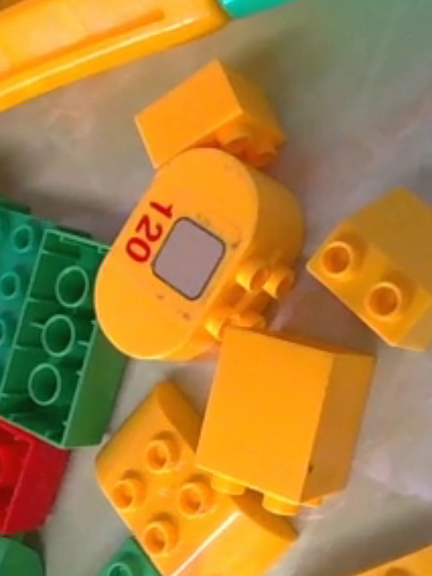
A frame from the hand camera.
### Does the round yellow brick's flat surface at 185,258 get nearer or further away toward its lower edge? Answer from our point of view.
Nearer.

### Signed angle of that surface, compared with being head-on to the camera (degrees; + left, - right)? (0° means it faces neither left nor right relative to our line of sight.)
32

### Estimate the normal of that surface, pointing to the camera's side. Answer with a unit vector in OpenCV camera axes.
(-0.49, -0.11, -0.86)

